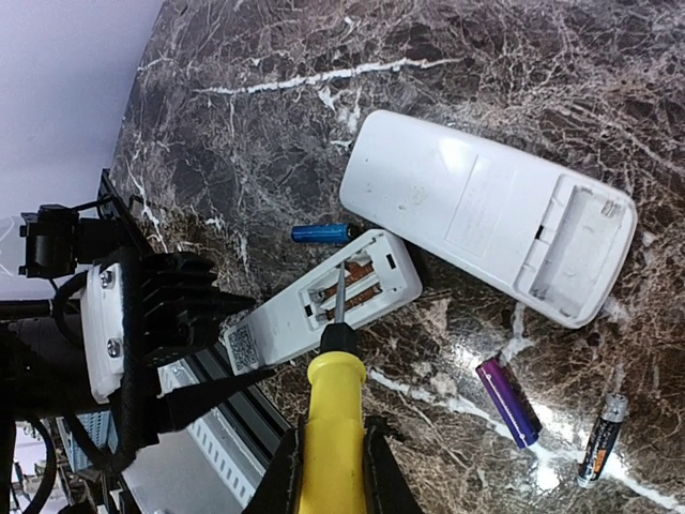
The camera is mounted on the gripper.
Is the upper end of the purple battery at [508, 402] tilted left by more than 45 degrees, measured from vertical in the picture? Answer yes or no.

no

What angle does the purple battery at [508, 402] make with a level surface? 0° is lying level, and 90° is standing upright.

0 degrees

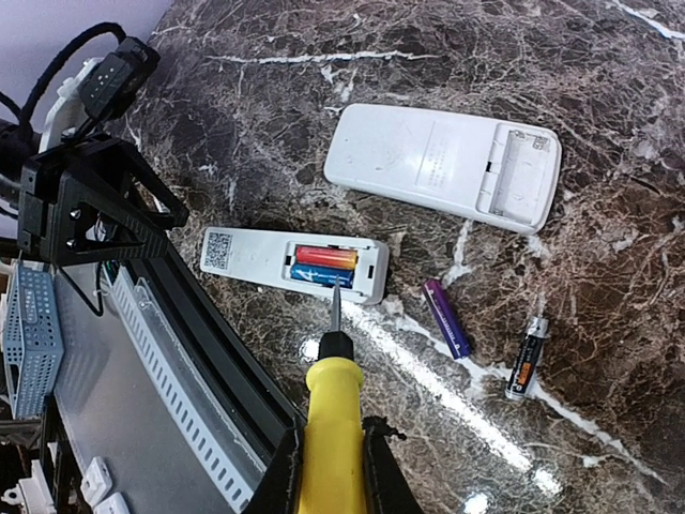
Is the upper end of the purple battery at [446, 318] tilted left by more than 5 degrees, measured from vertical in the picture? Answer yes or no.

yes

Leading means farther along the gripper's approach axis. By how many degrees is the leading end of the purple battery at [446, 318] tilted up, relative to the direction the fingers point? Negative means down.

41

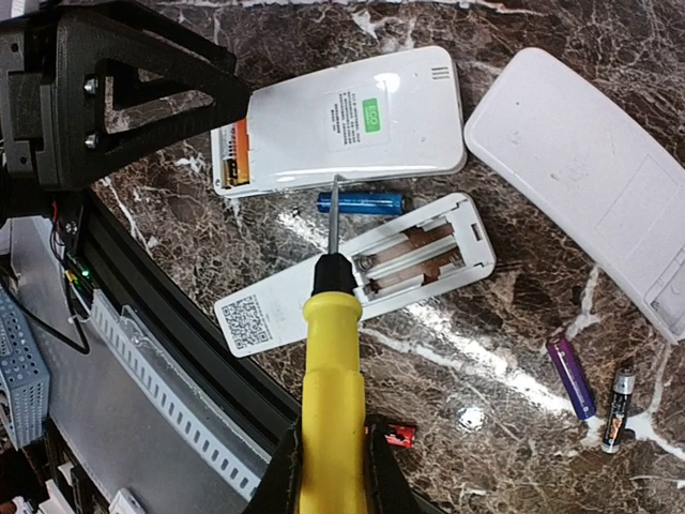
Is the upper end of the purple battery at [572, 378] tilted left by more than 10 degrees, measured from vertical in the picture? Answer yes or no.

yes

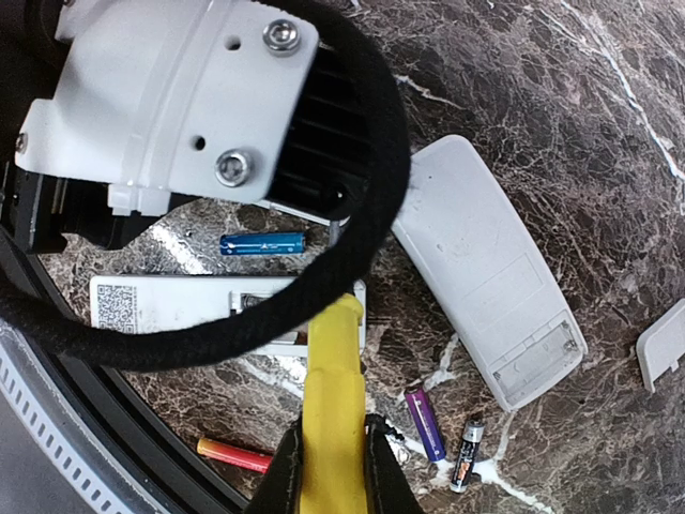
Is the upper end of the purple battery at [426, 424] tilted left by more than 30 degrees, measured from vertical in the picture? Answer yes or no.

no

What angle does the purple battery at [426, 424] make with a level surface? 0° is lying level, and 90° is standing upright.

2 degrees

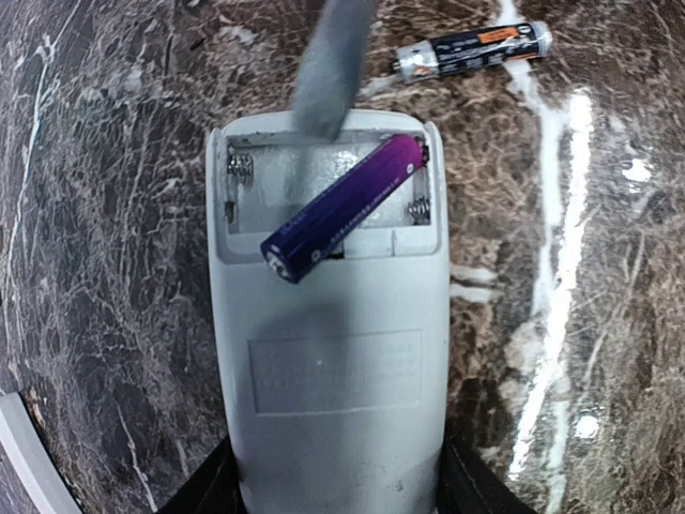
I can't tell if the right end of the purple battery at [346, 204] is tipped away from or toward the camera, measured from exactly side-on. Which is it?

away from the camera

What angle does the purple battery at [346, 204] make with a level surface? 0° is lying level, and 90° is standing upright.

34 degrees

